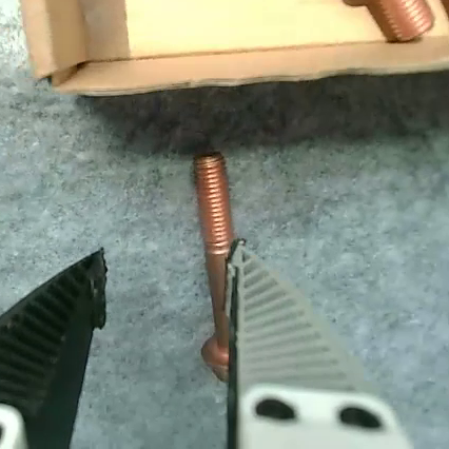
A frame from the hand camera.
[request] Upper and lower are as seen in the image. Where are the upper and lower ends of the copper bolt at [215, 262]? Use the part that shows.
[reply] [214, 153] and [218, 379]
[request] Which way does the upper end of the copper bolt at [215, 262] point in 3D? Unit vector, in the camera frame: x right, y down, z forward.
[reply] [0.00, -0.94, -0.33]
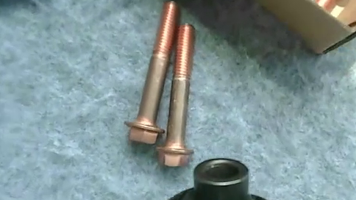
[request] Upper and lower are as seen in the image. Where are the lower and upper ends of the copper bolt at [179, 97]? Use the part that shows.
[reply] [172, 166] and [187, 24]
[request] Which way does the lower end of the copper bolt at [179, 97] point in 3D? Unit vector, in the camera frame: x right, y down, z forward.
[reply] [-0.11, 0.98, -0.14]
